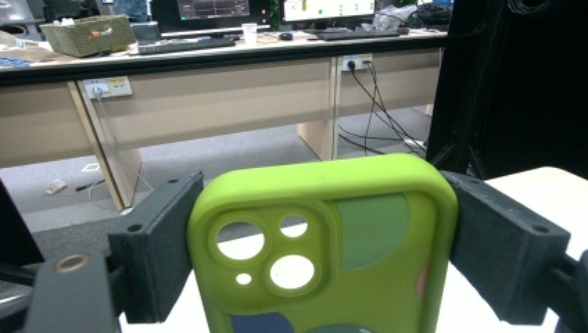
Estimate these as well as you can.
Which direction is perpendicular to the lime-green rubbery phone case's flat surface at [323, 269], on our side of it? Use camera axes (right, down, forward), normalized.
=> (0.05, 0.30, -0.95)
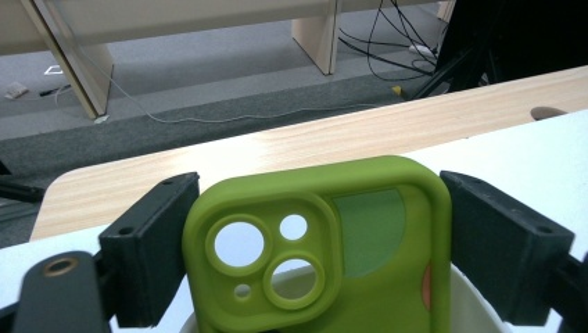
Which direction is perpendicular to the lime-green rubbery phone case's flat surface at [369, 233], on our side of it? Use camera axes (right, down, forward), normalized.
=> (0.11, 0.18, -0.98)
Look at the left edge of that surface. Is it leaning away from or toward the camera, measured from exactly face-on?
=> toward the camera
